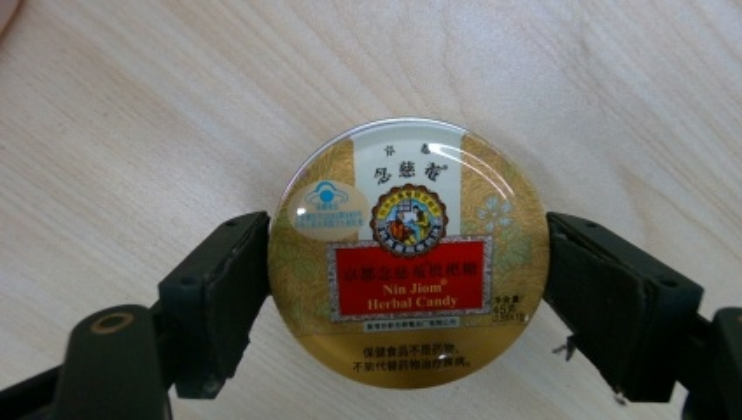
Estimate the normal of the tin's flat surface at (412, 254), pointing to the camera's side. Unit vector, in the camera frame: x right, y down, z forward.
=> x=0.02, y=0.20, z=-0.98
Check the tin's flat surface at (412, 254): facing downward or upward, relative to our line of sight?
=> downward
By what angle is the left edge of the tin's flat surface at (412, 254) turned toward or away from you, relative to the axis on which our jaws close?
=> toward me by 1°
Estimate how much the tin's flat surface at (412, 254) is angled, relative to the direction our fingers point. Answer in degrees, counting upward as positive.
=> 6
